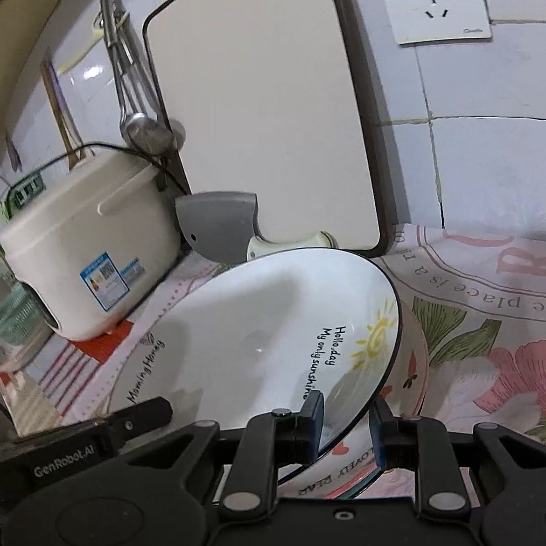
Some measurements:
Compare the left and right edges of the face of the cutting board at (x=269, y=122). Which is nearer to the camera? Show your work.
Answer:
Normal (right, down, forward): x=-0.58, y=0.50, z=-0.65
Result: right
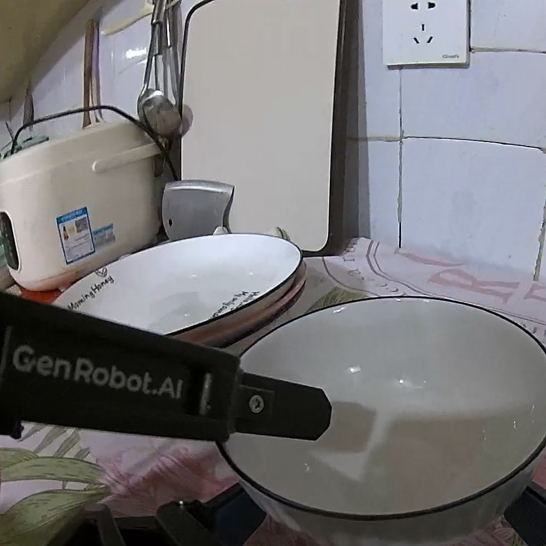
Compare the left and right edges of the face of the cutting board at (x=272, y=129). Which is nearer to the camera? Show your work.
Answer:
Normal (right, down, forward): x=-0.69, y=0.20, z=-0.69
Result: right
